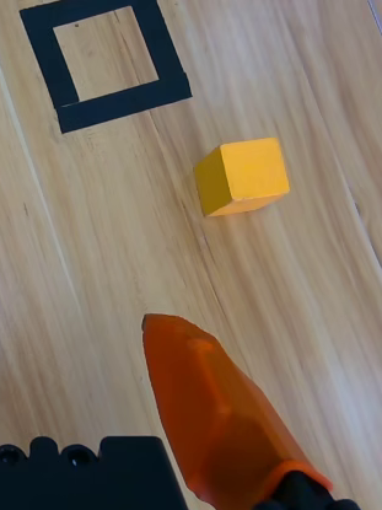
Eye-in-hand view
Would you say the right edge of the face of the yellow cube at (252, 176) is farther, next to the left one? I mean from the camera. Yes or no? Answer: yes
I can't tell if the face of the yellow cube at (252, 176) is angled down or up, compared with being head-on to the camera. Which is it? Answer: up
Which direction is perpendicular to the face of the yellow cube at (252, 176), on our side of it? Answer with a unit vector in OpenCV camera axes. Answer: [0.38, -0.16, -0.91]
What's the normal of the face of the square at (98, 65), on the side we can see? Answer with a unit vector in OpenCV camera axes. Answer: [0.39, -0.18, -0.90]
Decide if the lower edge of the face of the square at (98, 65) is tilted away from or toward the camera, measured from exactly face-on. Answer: toward
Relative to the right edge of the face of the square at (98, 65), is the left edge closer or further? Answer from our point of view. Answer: closer
